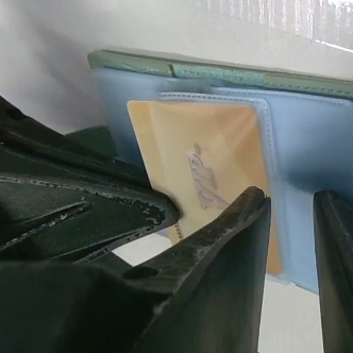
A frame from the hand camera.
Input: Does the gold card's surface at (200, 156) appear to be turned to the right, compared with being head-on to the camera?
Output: No
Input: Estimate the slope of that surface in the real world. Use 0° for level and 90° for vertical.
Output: 11 degrees
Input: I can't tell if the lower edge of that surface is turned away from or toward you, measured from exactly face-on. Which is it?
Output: Away
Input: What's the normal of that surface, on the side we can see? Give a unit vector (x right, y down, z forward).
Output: [-0.54, 0.54, -0.64]
